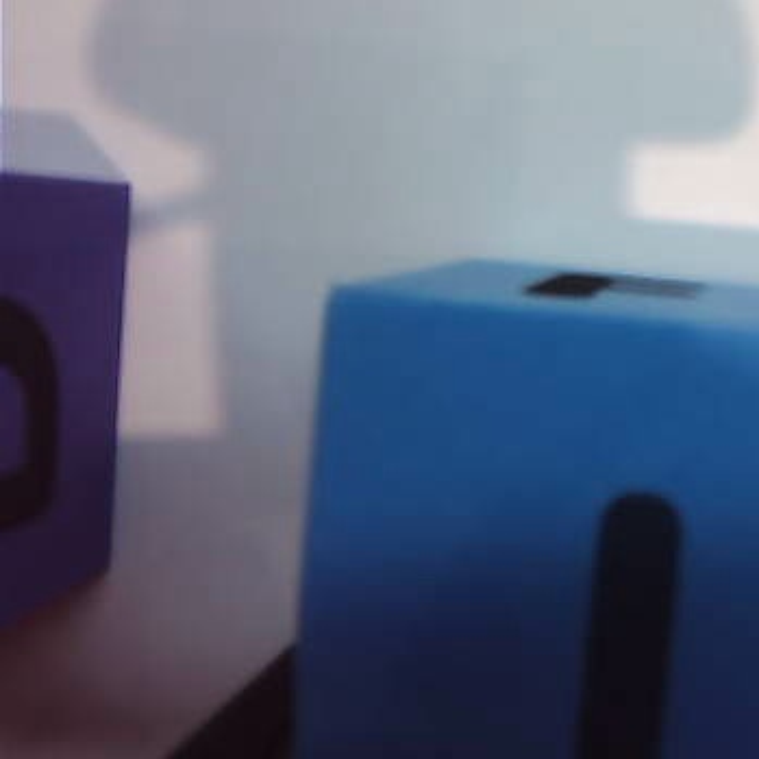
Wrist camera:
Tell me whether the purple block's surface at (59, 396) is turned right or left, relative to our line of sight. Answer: right
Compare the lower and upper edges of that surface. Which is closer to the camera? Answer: upper
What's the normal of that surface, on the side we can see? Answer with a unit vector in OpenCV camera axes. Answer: [0.96, 0.08, -0.28]
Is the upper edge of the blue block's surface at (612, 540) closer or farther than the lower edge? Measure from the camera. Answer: closer
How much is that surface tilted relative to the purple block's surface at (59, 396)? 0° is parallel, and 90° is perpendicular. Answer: 90°
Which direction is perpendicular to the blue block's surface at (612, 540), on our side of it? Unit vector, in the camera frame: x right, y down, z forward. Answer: [-0.29, 0.16, -0.94]
